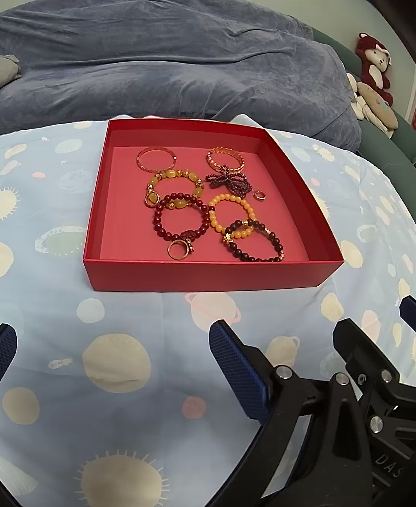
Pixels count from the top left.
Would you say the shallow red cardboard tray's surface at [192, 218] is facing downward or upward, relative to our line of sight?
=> upward
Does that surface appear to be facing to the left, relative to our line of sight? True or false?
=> false
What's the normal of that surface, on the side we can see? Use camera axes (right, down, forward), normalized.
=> [0.23, -0.55, -0.80]
